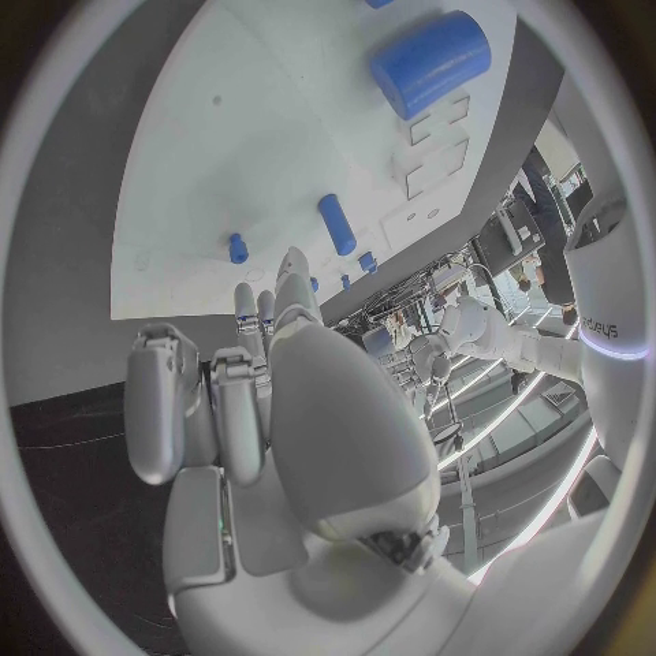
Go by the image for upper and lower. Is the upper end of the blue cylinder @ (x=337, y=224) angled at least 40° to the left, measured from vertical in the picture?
no
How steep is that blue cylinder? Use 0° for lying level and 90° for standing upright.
87°
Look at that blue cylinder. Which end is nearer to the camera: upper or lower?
the lower end
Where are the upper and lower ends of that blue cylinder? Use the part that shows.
(x=324, y=196) and (x=349, y=252)
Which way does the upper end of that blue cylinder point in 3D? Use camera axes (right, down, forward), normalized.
x=-0.38, y=-0.91, z=0.15
